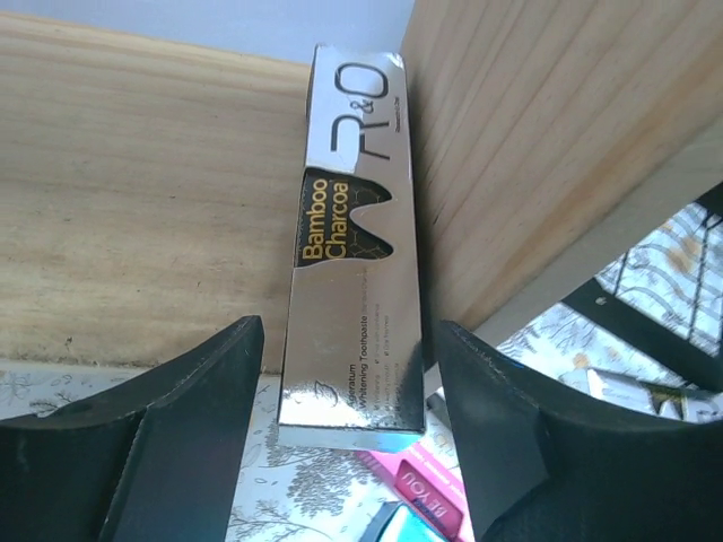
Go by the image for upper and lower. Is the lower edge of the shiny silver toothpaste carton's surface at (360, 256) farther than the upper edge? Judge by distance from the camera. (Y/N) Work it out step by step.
Normal (right, down, forward): (0.18, -0.49, -0.85)
Result: N
